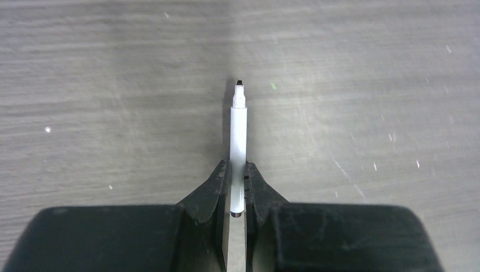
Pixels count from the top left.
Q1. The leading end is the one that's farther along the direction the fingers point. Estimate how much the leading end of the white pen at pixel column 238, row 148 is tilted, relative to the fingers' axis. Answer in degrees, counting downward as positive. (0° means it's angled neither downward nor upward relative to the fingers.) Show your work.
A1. Ends: upper column 239, row 80; lower column 237, row 217
Axis, lower to upper (right, down, forward): (0.02, -0.94, -0.34)
Fingers: (0.00, -0.76, 0.65)
Result: -60

